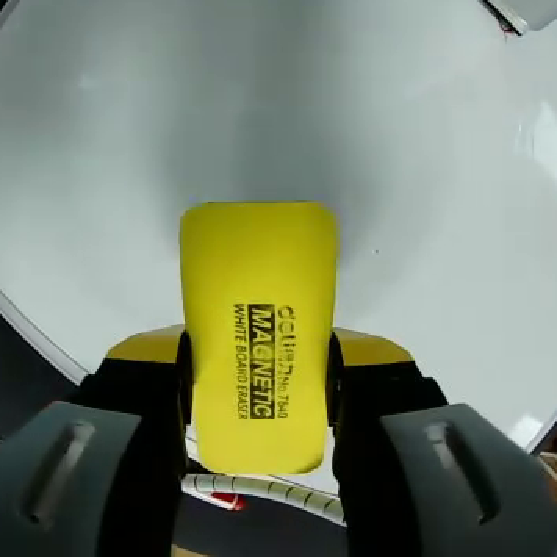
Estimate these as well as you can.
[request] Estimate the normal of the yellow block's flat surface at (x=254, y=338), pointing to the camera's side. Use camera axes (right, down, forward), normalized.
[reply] [0.06, 0.16, -0.99]
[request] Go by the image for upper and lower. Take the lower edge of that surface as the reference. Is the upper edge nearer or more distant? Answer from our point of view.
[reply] nearer
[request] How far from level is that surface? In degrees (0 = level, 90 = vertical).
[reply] 6°
